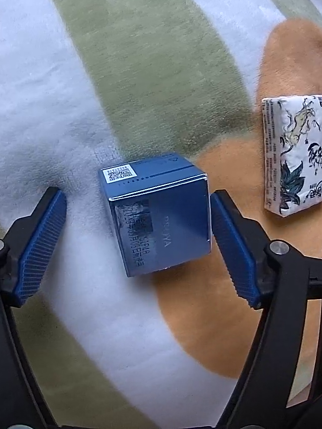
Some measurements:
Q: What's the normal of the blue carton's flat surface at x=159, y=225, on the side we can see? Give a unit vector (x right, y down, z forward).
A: x=0.31, y=0.42, z=-0.85
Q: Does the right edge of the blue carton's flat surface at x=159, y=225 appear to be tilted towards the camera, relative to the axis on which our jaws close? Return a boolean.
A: false
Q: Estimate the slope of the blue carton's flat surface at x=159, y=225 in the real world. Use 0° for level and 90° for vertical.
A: 24°
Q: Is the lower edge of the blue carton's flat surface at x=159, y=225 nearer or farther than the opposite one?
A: farther
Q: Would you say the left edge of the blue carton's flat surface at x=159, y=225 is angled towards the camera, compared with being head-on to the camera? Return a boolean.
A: true
